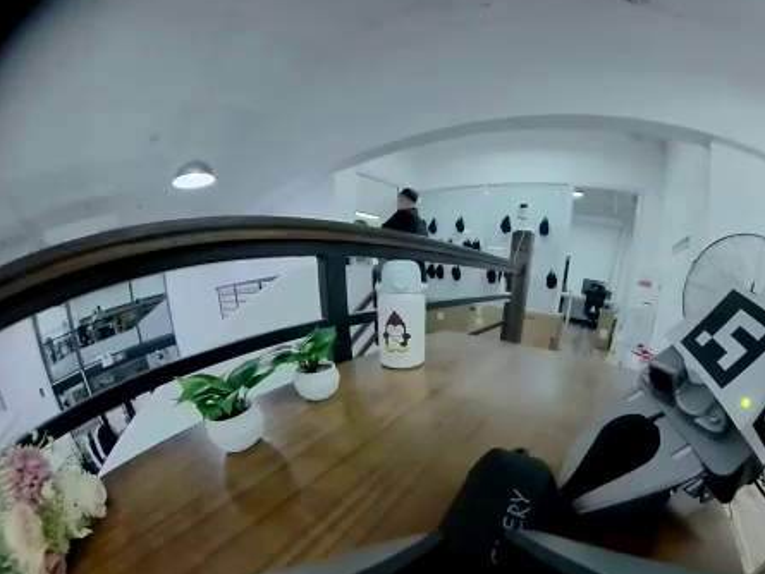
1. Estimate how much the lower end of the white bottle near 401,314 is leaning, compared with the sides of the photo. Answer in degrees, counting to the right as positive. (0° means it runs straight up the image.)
1
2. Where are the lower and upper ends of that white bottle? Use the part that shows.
402,366 and 401,260
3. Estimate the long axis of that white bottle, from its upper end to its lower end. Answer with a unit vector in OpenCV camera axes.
x=0.01, y=1.00, z=-0.06
